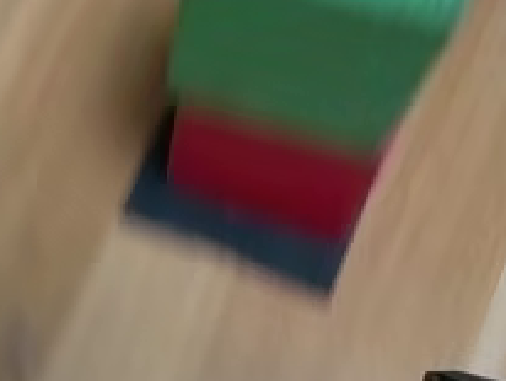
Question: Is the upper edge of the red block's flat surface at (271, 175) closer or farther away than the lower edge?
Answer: Closer.

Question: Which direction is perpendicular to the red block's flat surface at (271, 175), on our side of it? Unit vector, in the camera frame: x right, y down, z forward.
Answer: [-0.28, 0.83, -0.48]

